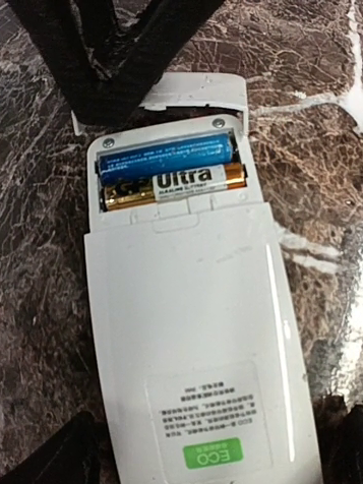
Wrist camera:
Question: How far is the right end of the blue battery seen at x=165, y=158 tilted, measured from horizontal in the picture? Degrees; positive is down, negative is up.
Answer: -11

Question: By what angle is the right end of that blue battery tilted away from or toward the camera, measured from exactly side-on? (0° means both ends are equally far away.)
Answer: Toward by 4 deg.

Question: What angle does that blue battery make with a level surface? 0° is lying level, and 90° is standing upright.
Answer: 0 deg.

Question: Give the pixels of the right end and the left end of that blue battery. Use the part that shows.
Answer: x=233, y=147 and x=99, y=172

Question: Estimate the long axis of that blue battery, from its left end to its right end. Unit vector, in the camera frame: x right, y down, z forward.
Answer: [0.98, -0.18, -0.07]

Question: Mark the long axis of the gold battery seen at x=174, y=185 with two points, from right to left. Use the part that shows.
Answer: x=245, y=174 and x=103, y=198

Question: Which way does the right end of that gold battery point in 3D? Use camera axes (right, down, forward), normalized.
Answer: [0.98, -0.16, -0.07]

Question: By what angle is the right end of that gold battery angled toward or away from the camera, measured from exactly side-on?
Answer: Toward by 4 deg.

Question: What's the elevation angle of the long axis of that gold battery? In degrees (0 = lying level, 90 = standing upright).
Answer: 0 deg.

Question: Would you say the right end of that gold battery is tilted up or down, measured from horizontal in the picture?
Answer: Up.

